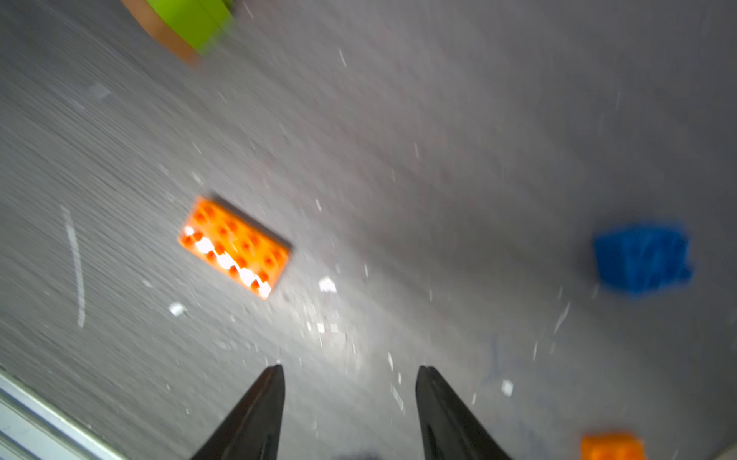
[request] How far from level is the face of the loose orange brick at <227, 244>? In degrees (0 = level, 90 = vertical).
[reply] 2°.
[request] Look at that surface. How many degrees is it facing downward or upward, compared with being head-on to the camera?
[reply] 8° downward.
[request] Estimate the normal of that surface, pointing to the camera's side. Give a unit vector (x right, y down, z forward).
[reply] x=-0.02, y=0.07, z=-1.00
